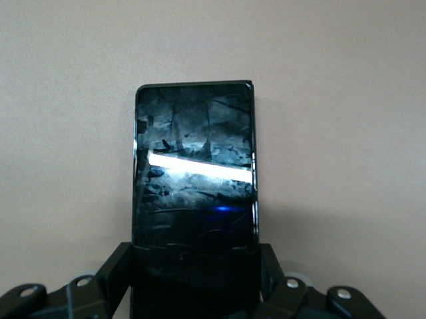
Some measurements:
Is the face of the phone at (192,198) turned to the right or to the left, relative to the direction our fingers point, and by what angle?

Left by 5°

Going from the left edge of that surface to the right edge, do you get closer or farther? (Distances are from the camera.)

Closer

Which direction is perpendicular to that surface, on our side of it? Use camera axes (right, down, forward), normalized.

(-0.08, -0.11, -0.99)

